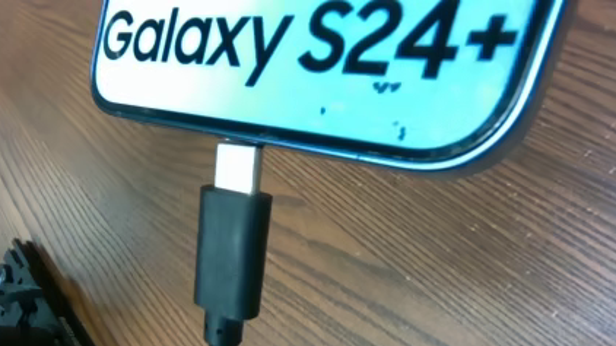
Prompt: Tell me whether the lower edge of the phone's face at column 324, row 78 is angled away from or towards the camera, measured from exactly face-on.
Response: towards

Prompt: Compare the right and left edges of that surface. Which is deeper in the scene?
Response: left

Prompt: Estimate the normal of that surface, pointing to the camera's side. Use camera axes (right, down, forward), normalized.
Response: (-0.43, -0.18, -0.89)

